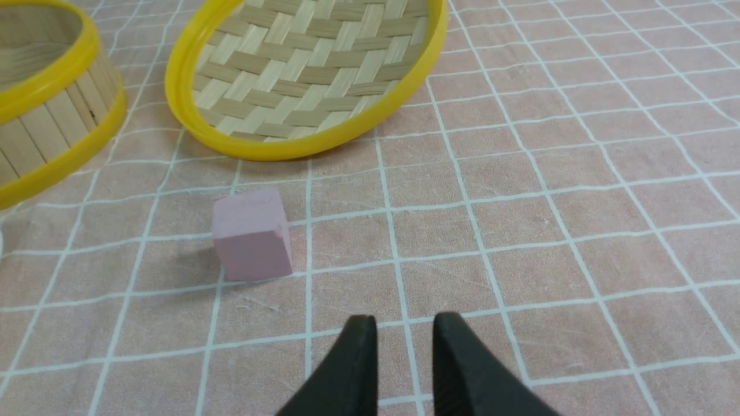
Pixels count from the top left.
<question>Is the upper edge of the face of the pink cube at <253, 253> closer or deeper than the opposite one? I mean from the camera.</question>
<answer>closer</answer>
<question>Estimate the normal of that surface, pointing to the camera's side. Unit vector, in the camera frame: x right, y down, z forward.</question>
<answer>x=0.13, y=0.65, z=-0.75</answer>
